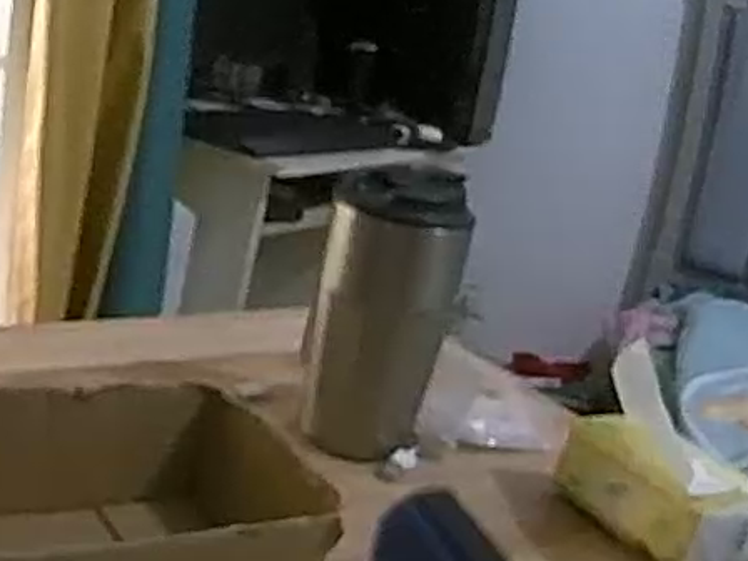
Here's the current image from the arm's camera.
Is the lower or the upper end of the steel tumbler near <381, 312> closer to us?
Upper.

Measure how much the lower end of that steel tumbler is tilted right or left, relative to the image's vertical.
Left by 13 degrees.

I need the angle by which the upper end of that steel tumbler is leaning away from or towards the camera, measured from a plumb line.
Towards by 2 degrees.

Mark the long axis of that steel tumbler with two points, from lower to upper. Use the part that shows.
<345, 458> and <410, 165>

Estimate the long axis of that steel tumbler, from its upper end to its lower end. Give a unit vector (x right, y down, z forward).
[-0.19, 0.93, 0.32]

